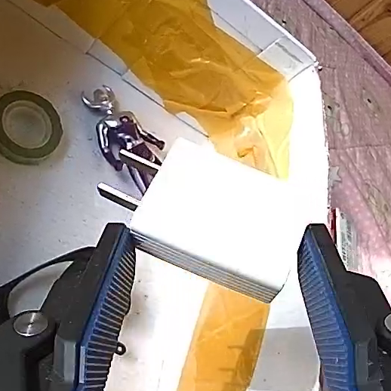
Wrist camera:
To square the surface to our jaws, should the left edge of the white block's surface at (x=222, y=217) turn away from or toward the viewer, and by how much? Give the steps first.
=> Normal (right, down, forward): [0.05, -0.38, -0.92]
Line between the fingertips: [1.00, 0.01, -0.03]
Result: Turn it away from the viewer by 4 degrees.
